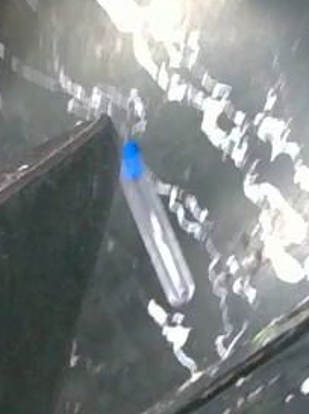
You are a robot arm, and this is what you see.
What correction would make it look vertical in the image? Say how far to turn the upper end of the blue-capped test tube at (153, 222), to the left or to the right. Turn it 21 deg right
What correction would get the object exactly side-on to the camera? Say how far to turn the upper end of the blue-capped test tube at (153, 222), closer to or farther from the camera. Turn it 7 deg farther from the camera
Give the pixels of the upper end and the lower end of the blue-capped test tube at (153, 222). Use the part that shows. (122, 143) and (185, 304)
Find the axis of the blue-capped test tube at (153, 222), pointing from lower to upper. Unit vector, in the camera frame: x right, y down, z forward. (-0.38, -0.92, -0.11)
